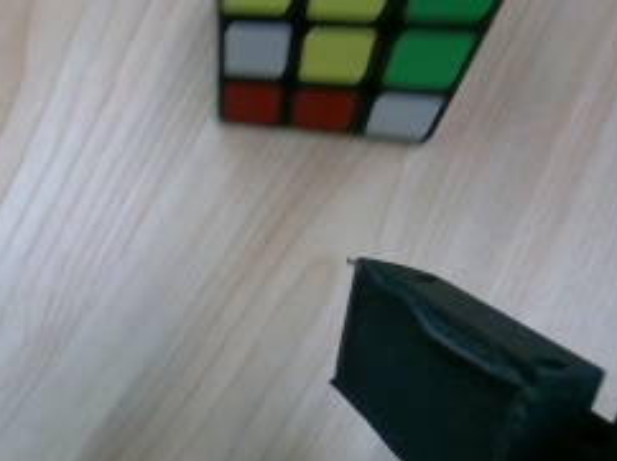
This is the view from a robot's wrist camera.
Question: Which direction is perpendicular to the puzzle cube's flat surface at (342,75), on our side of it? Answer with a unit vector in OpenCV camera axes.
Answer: x=-0.10, y=0.81, z=-0.58

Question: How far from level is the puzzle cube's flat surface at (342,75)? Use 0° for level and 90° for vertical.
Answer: 84°

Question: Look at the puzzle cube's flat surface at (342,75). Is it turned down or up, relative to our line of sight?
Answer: down

